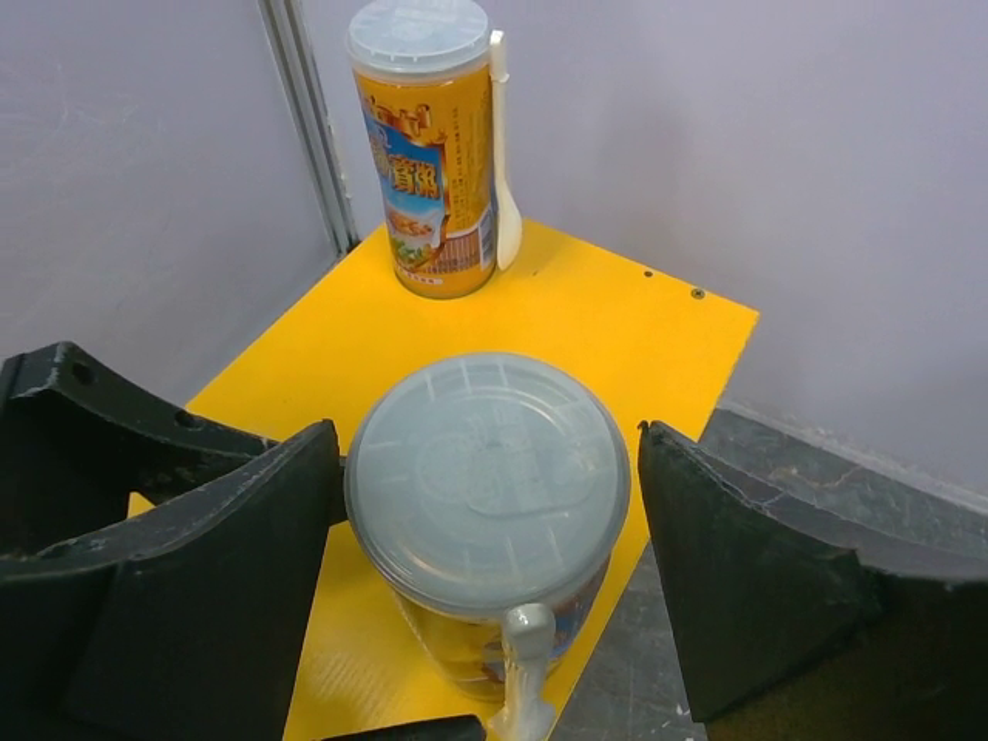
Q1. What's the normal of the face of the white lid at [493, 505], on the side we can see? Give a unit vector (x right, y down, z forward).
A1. (-0.04, -0.54, -0.84)

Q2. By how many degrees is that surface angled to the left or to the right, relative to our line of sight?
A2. 3° to the left.

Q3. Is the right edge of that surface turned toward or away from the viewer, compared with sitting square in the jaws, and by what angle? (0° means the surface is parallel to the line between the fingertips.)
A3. 3° toward the viewer.

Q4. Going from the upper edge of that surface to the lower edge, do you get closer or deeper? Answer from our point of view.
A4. Closer.

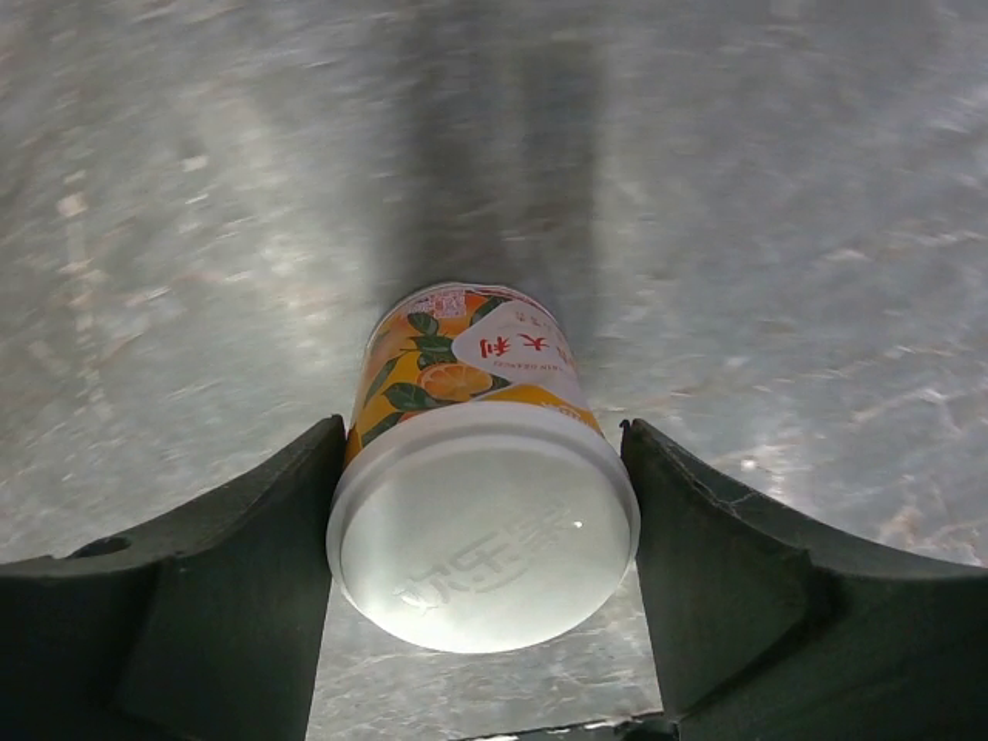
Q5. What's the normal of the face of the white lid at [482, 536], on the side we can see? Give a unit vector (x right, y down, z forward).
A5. (0.10, 0.45, -0.89)

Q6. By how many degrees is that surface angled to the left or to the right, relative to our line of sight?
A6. 6° to the right.

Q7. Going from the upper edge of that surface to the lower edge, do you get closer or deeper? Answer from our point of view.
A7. Deeper.

